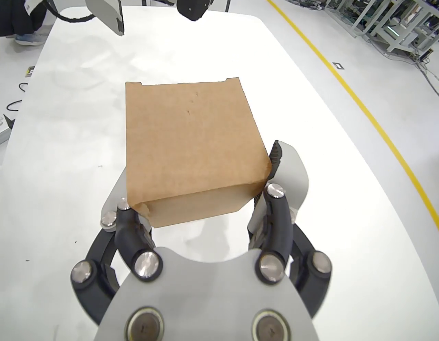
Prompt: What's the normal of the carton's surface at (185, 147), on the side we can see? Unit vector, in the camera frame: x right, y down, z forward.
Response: [0.17, -0.32, -0.93]

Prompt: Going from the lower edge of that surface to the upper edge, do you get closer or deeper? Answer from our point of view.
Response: deeper

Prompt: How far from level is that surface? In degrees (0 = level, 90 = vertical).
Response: 4 degrees

